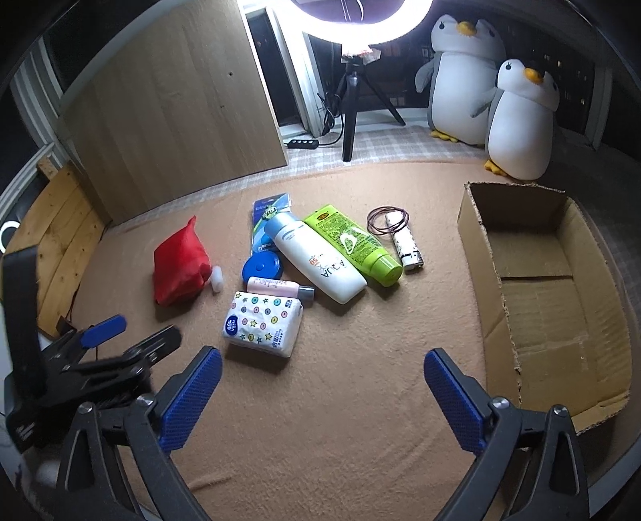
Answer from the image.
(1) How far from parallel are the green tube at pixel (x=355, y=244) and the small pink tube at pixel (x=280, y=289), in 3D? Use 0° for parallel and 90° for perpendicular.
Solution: 57°
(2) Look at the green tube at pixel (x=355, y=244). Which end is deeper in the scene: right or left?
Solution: Left
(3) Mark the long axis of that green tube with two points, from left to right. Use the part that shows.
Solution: (x=313, y=207) and (x=396, y=281)
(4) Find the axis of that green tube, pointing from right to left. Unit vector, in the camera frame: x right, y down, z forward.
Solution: [-0.46, -0.54, 0.70]
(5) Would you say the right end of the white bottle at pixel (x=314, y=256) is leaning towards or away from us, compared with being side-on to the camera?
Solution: Towards
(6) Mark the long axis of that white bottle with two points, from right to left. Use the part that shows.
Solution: (x=355, y=297) and (x=273, y=215)
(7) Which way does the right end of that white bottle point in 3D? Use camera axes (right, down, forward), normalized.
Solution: [0.62, 0.62, -0.49]
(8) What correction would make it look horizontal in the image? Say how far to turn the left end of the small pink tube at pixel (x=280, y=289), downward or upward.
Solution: Turn it 10° down
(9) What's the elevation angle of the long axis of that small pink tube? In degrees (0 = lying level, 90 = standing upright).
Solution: 17°
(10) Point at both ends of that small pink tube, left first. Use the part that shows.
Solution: (x=247, y=283) and (x=314, y=294)
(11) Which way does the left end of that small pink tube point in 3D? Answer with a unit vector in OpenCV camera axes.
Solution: [-0.99, -0.16, 0.02]
